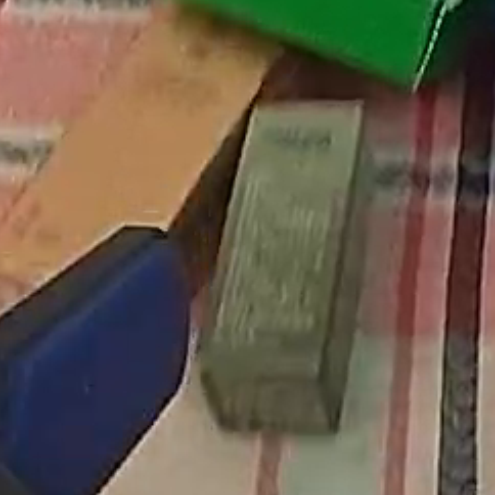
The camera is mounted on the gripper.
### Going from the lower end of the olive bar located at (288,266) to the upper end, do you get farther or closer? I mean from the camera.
farther

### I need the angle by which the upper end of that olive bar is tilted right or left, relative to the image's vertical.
right by 8 degrees

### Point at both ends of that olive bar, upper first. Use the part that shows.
(313,95) and (266,437)

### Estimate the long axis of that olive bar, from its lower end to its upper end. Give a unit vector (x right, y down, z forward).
(0.14, -0.81, 0.56)

